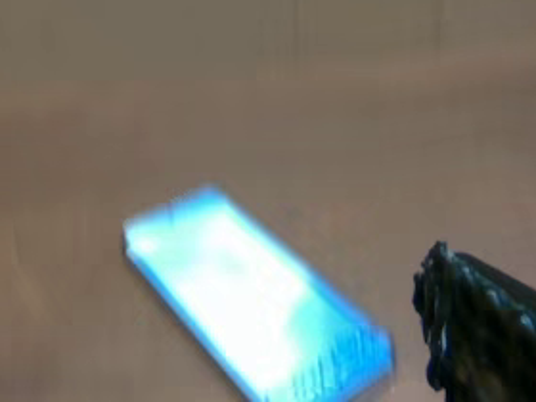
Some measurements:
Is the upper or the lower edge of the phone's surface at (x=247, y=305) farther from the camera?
Upper

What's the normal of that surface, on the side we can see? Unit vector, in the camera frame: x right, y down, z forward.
[-0.01, -0.81, -0.58]

